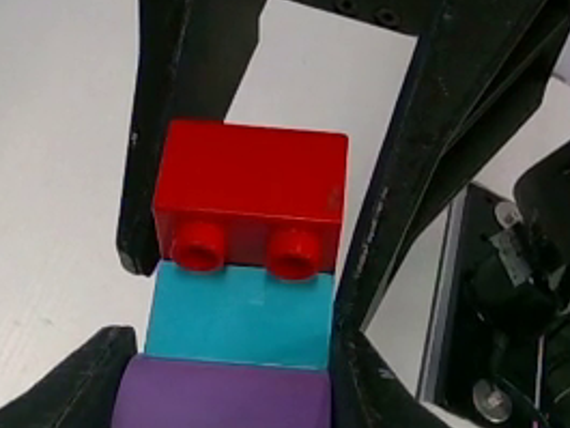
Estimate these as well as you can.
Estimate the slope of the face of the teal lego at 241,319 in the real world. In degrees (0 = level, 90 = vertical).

26°

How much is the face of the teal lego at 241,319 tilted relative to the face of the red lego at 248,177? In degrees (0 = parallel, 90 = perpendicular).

9°

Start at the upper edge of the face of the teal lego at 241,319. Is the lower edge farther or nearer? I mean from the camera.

nearer

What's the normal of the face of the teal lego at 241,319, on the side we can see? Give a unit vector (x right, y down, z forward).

[0.03, -0.39, -0.92]

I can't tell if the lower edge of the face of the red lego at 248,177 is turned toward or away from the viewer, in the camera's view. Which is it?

toward

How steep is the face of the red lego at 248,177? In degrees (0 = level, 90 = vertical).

24°

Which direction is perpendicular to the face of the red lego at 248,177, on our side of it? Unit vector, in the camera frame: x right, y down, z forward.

[0.03, -0.54, -0.84]

